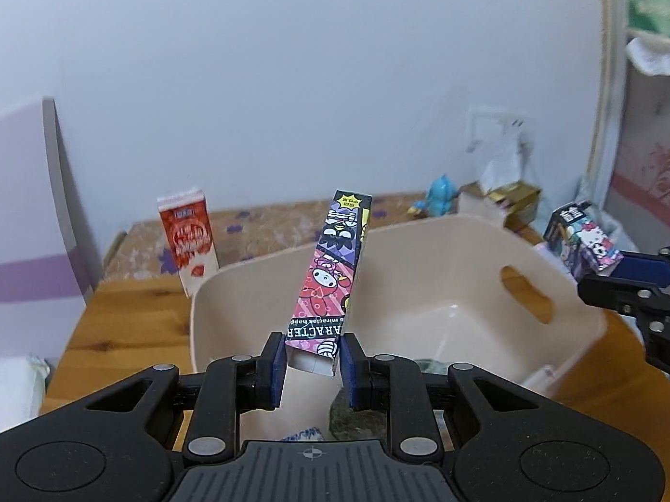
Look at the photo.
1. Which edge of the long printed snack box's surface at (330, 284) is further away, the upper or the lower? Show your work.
Normal (right, down, forward): x=0.03, y=-0.73, z=-0.69
Result: the upper edge
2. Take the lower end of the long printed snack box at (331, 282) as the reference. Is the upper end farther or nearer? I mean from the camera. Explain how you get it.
Ends: upper (356, 192); lower (304, 371)
Axis, lower to upper (right, down, forward): x=0.20, y=-0.67, z=0.72
Result: farther
